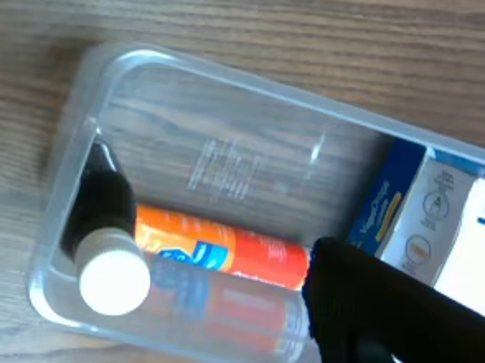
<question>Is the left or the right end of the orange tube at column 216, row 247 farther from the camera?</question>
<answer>the right end</answer>
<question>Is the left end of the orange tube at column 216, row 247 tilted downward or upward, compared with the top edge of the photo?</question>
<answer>upward</answer>
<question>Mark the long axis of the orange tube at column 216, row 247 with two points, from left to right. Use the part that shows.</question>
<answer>column 133, row 226 and column 307, row 269</answer>
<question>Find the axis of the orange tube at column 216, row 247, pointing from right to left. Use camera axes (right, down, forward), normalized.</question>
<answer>(-0.85, -0.21, -0.49)</answer>
